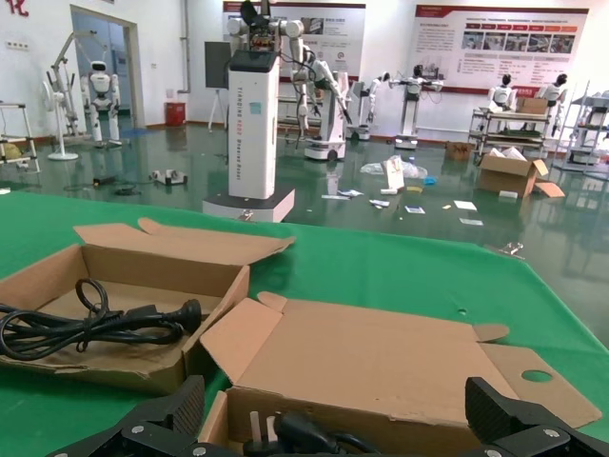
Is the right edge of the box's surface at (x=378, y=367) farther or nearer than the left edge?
Farther.

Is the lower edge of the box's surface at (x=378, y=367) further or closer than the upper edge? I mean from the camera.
Closer.

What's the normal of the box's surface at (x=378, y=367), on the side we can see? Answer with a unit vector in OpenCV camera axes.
x=0.08, y=-0.99, z=-0.15

